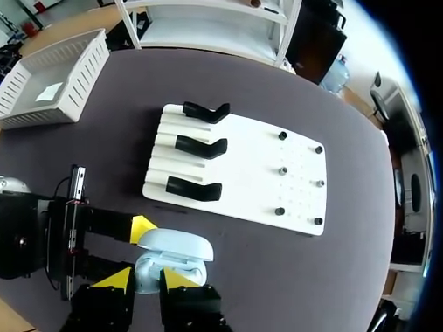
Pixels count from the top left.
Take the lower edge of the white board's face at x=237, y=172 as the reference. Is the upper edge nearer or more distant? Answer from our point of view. More distant.
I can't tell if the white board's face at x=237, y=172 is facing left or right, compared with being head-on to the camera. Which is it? Right.
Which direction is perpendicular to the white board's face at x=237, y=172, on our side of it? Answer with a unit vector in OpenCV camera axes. (0.16, -0.32, -0.93)
